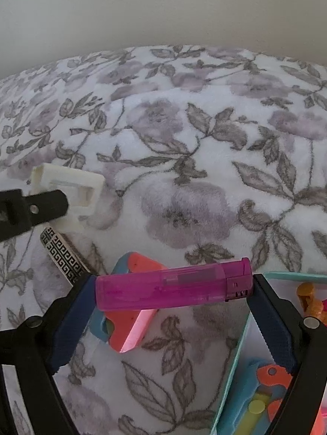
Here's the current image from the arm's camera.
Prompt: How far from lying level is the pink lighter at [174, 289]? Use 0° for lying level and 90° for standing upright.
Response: 3°.

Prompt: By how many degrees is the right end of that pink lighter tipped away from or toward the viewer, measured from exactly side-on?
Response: 8° toward.

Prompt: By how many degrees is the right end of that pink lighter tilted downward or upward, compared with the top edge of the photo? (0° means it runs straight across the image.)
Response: 7° up.

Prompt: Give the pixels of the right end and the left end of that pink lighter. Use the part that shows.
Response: [252, 276] and [95, 295]

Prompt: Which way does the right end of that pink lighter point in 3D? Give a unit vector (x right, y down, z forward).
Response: [0.98, -0.15, -0.13]

